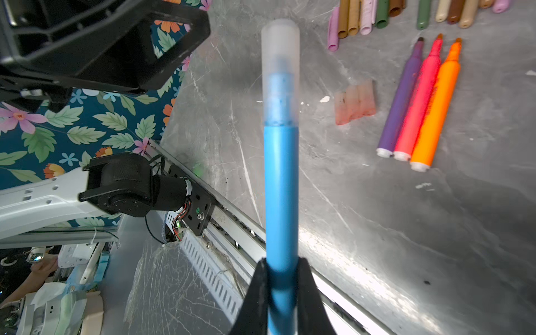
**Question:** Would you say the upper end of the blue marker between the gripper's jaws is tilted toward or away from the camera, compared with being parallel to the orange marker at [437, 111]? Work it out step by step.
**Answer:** Ends: upper [281, 19]; lower [282, 334]
Axis, lower to upper (right, down, forward): x=-0.02, y=-0.99, z=-0.16
Other ends: upper [459, 38]; lower [418, 171]
Other axis, lower to upper: x=0.33, y=-0.94, z=-0.02
Result: toward the camera

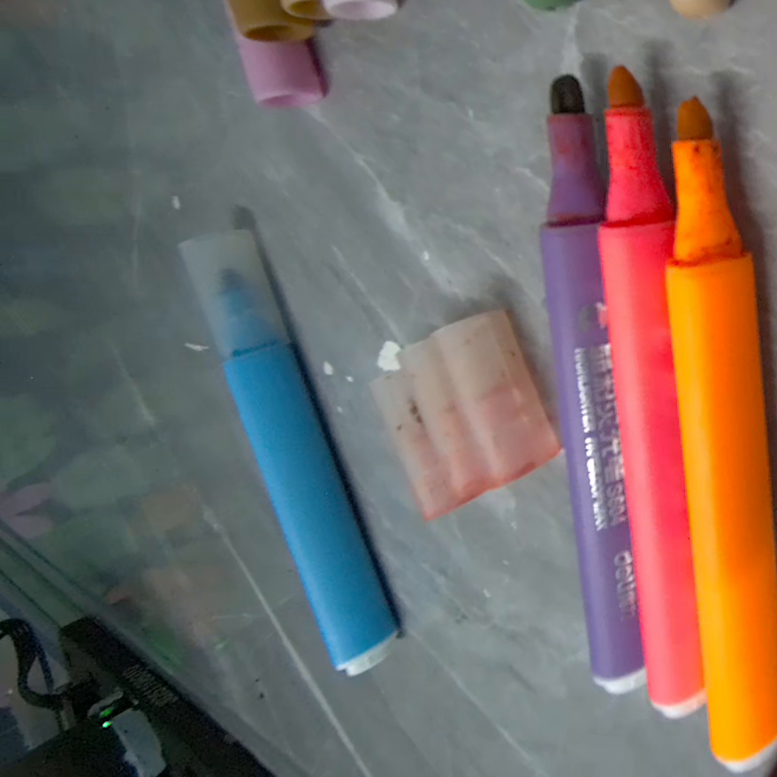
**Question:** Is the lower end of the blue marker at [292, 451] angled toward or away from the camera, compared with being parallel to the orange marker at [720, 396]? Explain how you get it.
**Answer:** Ends: lower [372, 666]; upper [211, 234]
Axis, upper to lower (right, down, forward): x=0.35, y=0.94, z=-0.01
Other ends: lower [752, 768]; upper [696, 98]
Other axis, upper to lower: x=0.20, y=0.94, z=0.28
Result: toward the camera

